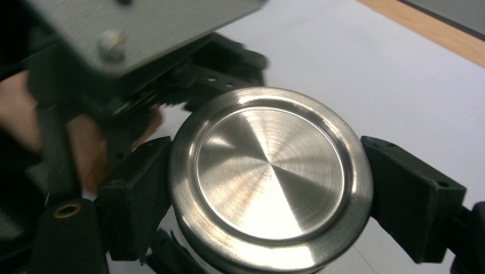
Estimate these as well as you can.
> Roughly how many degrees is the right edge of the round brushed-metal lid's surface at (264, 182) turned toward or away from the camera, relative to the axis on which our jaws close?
Away from the camera by 4 degrees.
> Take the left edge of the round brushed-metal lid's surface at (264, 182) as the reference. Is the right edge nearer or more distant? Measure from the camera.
More distant.
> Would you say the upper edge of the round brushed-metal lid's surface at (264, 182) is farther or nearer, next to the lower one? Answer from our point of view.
Farther.
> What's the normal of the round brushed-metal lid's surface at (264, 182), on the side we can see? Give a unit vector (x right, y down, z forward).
[0.07, -0.48, -0.87]
